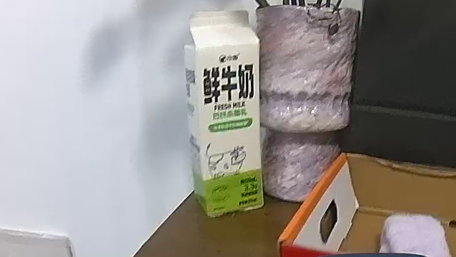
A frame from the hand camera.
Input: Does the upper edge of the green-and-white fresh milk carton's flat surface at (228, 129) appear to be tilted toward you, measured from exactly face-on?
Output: yes
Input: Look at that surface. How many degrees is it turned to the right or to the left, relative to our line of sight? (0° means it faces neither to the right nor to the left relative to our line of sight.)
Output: 16 deg right
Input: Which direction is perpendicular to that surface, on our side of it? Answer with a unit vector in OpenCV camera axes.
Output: (0.27, 0.20, -0.94)
